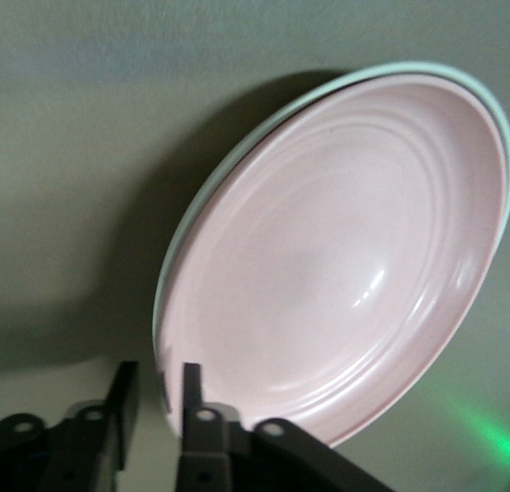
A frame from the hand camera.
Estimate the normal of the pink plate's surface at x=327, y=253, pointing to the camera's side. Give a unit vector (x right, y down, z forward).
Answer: x=0.50, y=0.41, z=-0.76
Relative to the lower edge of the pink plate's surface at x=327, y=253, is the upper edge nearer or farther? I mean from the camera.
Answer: nearer
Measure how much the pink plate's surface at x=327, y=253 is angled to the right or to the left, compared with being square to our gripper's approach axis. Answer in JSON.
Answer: {"direction": "right", "degrees": 22}
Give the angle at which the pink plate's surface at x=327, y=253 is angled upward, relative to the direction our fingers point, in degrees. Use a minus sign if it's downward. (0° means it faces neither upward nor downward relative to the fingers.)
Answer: -22
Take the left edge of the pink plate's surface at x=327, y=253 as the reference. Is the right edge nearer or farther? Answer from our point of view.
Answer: farther
